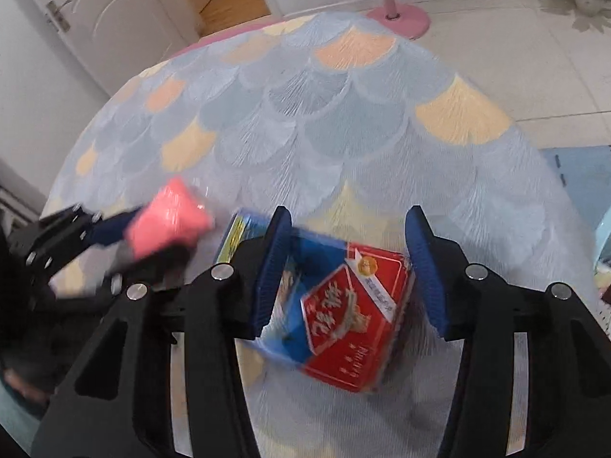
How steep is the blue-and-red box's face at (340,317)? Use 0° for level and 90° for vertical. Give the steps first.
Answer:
Normal (right, down, forward): [-0.34, -0.30, -0.89]
Up: [-0.39, -0.29, -0.88]
Result: 3 degrees
